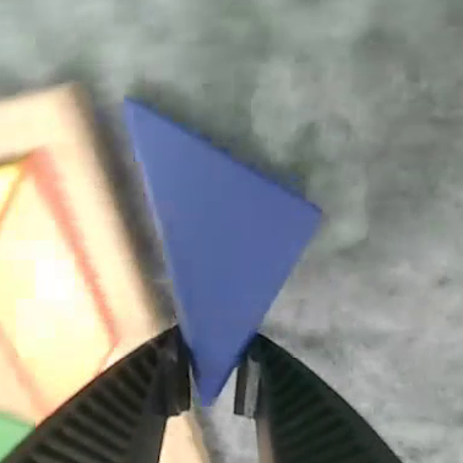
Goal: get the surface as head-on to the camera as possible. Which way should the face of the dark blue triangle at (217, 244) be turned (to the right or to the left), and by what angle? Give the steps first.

Normal (right, down, forward): [-0.13, 0.21, -0.97]
Result: Turn it 9 degrees right

